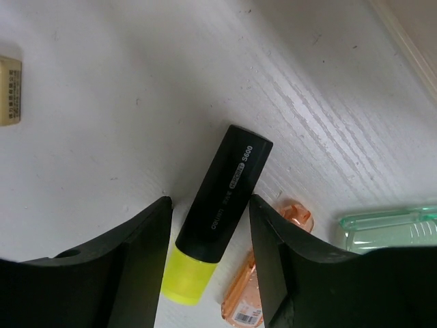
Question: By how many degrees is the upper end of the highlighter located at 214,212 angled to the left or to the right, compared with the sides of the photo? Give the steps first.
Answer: Ends: upper 251,131; lower 174,301
Result: Right by 25°

